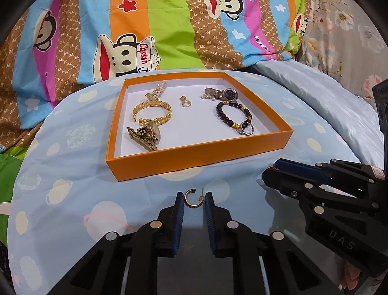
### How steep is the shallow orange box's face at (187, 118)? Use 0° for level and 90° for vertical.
0°

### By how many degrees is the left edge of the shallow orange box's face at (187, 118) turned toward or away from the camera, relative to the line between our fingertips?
toward by 3°

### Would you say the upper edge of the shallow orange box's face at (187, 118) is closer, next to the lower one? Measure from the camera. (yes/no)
no

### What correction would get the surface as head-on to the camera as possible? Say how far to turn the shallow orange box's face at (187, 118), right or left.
turn it left by 4°

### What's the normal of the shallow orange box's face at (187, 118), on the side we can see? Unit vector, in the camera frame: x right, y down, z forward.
(0.07, -0.69, -0.72)

